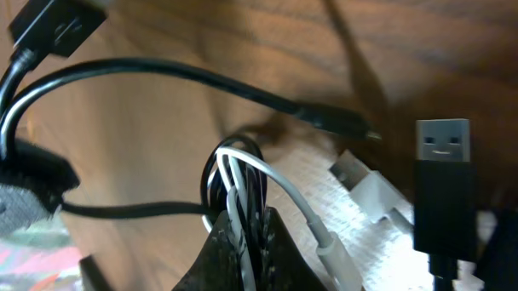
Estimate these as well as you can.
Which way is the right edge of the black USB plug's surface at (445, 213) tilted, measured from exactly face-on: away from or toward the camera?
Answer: Toward
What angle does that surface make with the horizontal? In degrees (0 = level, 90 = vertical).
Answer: 11 degrees
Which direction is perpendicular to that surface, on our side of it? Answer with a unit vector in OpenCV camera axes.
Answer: (-0.69, 0.03, -0.72)
